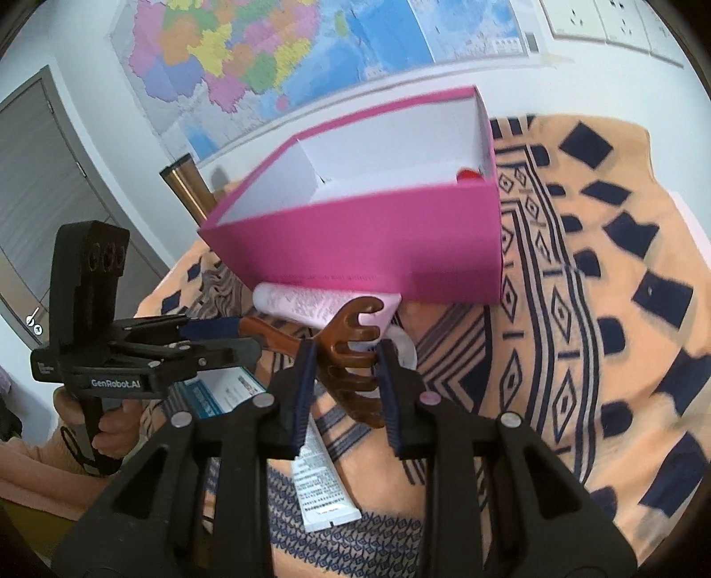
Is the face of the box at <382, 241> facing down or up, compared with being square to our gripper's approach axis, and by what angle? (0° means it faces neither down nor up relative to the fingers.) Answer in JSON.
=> {"direction": "down", "degrees": 40}
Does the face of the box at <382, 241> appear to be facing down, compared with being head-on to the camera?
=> Yes
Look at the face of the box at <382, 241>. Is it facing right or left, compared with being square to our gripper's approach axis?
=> Left
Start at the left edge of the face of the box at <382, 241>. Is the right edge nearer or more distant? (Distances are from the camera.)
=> Nearer
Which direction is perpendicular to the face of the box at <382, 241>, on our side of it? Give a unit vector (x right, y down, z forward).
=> [-0.33, 0.78, -0.52]
